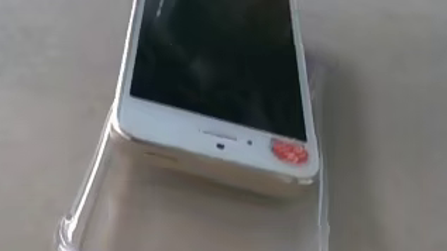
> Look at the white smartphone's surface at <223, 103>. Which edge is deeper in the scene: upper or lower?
the upper edge
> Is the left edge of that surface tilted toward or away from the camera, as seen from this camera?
toward the camera
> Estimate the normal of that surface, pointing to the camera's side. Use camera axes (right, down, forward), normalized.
[0.28, -0.77, -0.57]
